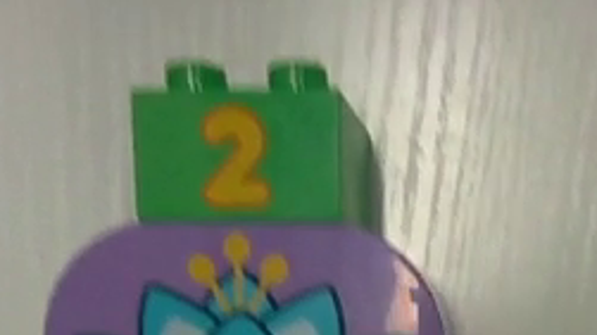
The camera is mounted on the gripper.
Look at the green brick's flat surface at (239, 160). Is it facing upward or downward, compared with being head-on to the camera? Up
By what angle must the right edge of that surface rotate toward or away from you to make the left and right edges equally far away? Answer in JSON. {"turn": "away", "degrees": 15}
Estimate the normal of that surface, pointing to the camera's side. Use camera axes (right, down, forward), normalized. (-0.19, -0.15, -0.97)
